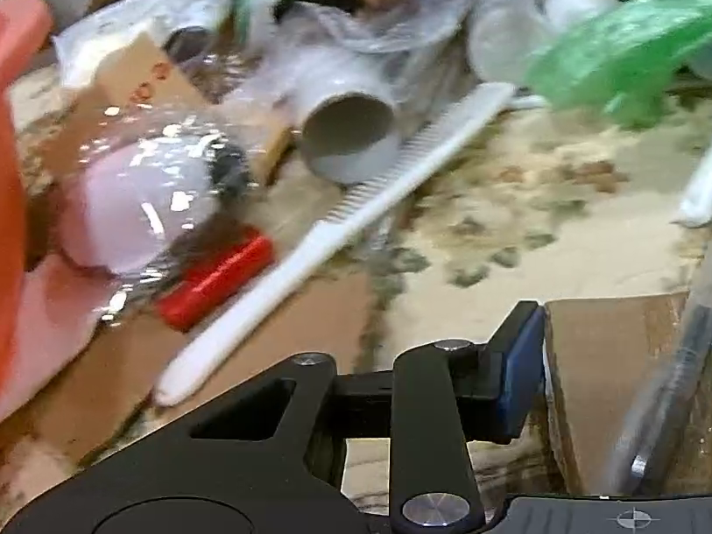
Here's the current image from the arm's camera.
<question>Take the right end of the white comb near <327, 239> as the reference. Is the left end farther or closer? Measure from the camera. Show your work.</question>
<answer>Ends: left <154, 400>; right <513, 84>
Axis, right to left (right, down, forward): x=-0.72, y=0.64, z=-0.27
Result: closer</answer>
